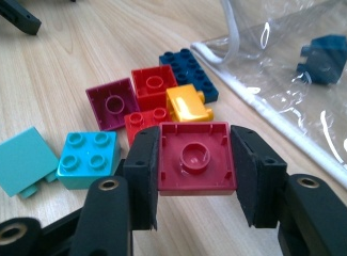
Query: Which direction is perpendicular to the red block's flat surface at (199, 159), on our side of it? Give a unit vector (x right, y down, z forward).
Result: [0.02, -0.54, -0.84]
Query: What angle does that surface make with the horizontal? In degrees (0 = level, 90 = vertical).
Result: 5°
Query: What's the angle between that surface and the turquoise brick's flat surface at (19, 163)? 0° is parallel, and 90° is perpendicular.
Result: 38°
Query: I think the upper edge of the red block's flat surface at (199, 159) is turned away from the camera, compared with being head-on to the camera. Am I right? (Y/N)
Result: Y
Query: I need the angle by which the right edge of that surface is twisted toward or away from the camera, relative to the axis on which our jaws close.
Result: 1° away
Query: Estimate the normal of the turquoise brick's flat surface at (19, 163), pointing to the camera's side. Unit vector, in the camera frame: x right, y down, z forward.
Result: [0.43, -0.05, -0.90]
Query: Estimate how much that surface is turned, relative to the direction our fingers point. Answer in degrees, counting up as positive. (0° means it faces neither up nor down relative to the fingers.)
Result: 21
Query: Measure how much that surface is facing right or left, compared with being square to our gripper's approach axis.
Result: 28° right
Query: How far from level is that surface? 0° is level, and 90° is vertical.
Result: 41°
